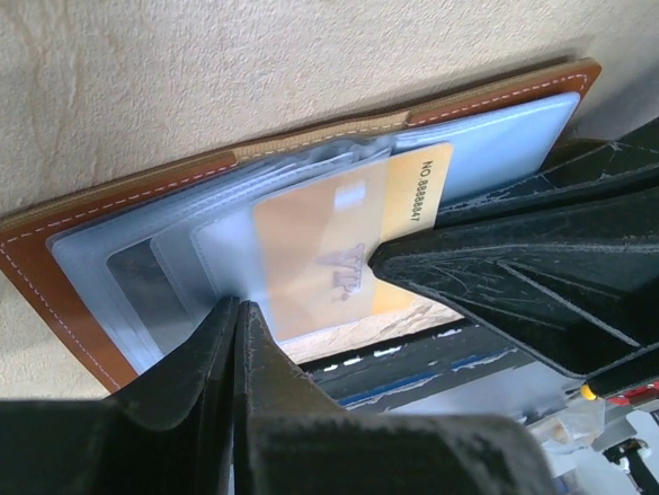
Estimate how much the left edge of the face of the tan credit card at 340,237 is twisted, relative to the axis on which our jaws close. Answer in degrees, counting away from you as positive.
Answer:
-18
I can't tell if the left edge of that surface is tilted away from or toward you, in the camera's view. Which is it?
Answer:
Toward
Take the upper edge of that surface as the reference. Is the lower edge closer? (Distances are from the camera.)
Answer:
No
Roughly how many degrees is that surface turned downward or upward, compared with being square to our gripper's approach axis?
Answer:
Down by 2°
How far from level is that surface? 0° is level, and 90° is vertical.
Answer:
4°
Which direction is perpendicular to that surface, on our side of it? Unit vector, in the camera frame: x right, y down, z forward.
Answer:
(0.38, 0.76, -0.53)
